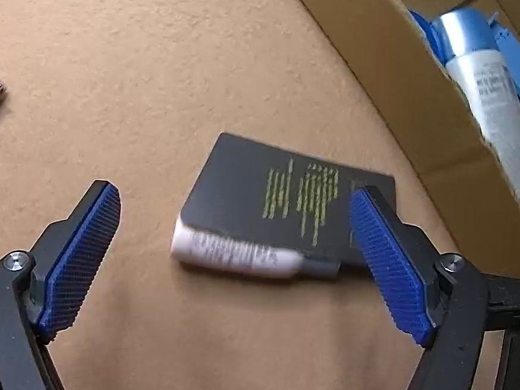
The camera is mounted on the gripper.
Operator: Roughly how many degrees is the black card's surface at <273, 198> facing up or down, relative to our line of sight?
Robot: Up by 27 degrees.
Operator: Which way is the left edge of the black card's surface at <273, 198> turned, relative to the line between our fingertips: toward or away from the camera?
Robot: Toward.
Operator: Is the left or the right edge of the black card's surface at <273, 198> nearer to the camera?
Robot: Left.
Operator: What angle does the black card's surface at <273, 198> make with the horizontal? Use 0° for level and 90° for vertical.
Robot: 24 degrees.
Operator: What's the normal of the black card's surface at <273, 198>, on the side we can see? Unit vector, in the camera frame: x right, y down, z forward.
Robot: x=0.30, y=-0.44, z=-0.84
